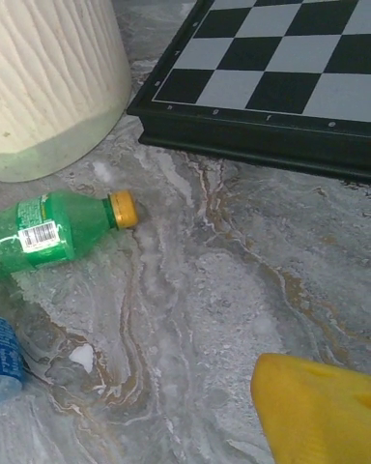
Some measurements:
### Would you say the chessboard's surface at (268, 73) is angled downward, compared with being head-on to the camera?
No

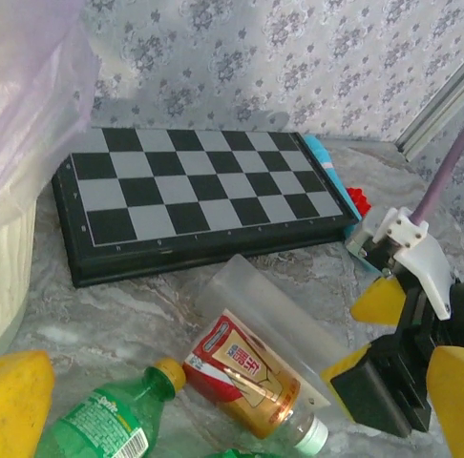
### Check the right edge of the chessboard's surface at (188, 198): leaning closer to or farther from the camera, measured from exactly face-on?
Farther

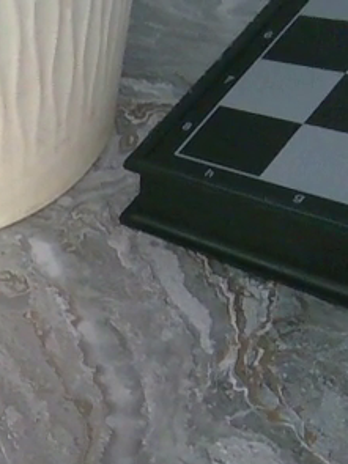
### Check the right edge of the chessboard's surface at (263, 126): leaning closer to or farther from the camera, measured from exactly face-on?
Farther

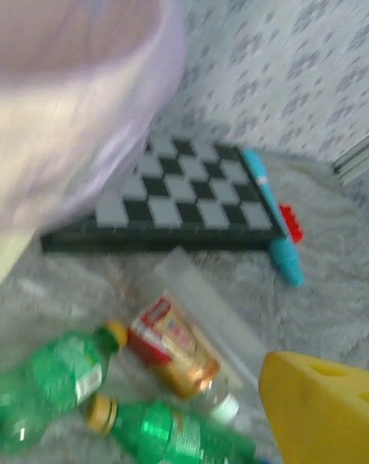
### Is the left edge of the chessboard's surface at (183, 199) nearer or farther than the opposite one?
Nearer

